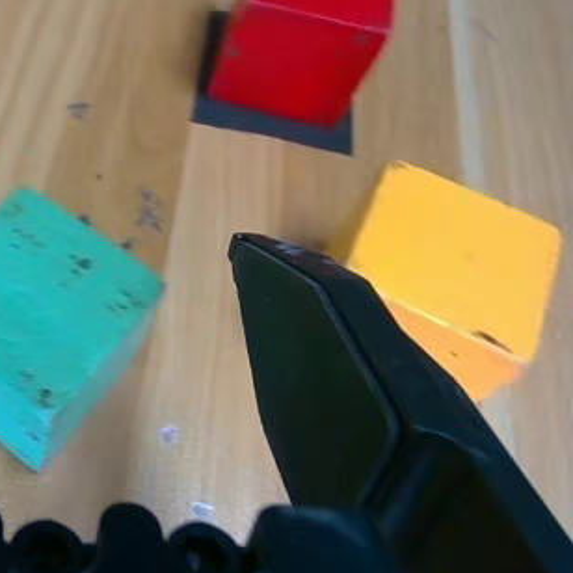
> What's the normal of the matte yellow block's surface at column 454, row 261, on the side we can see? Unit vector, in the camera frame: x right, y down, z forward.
(0.30, -0.50, -0.81)
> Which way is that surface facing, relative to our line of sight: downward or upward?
up
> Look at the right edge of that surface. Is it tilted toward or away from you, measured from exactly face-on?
away
